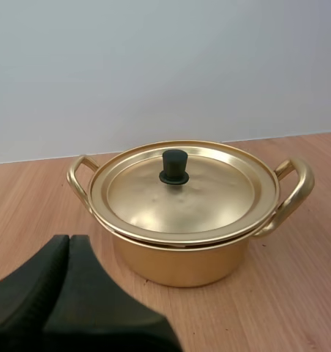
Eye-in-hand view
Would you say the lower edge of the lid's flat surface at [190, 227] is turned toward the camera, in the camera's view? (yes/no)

Yes.

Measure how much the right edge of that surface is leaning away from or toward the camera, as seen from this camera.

Toward the camera by 1°.

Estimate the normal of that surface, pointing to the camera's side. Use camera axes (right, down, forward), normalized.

(-0.07, -0.85, -0.53)

